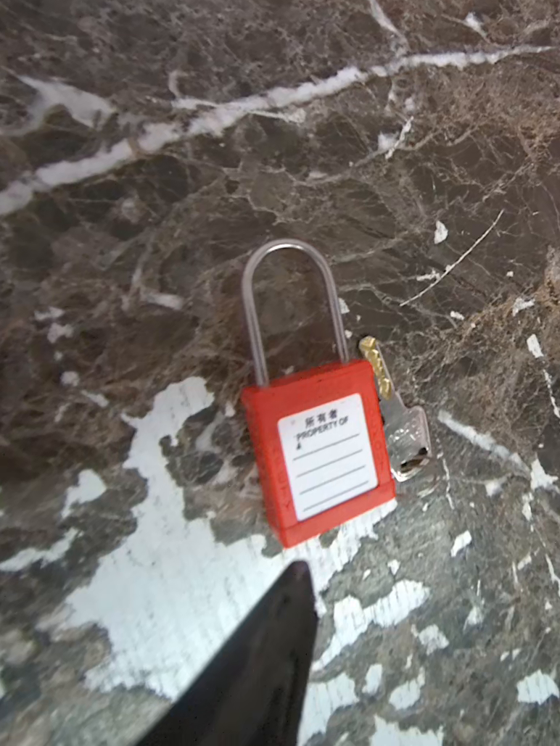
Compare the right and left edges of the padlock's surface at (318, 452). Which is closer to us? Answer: left
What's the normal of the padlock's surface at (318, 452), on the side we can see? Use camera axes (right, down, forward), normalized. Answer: [0.24, 0.07, -0.97]
